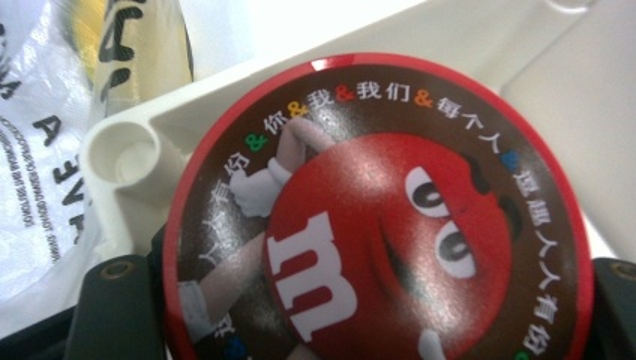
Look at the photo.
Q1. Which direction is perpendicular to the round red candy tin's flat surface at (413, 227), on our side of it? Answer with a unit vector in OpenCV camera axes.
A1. x=0.00, y=-0.21, z=-0.98

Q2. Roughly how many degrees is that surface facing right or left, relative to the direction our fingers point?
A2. 1° left

